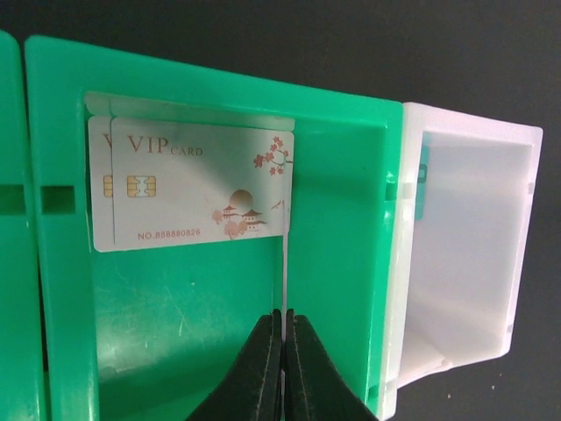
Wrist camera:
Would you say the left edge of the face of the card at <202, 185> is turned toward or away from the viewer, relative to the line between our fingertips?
toward the viewer
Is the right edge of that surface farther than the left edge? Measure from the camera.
yes
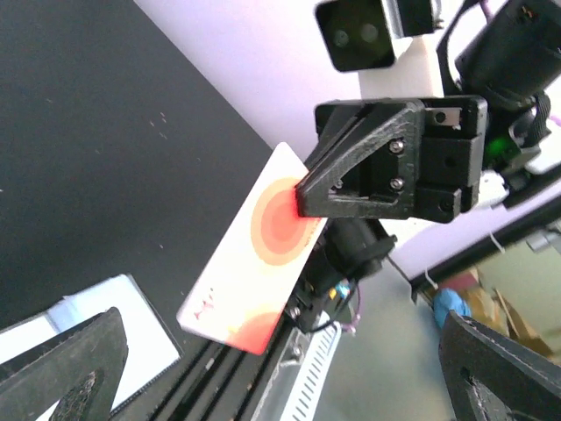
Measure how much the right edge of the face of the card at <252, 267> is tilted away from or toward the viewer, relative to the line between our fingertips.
47° away from the viewer
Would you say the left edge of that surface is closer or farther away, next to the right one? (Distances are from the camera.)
closer
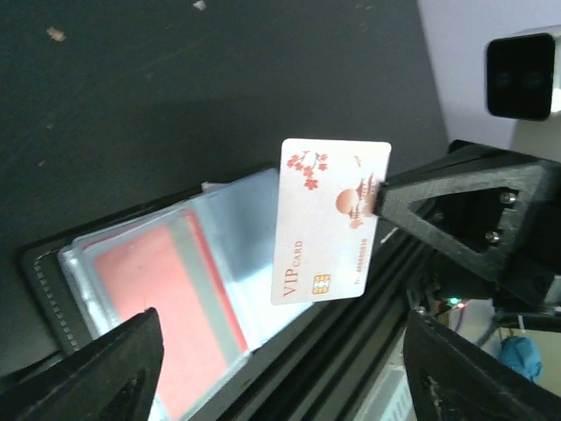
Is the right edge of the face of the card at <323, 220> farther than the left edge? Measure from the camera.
yes
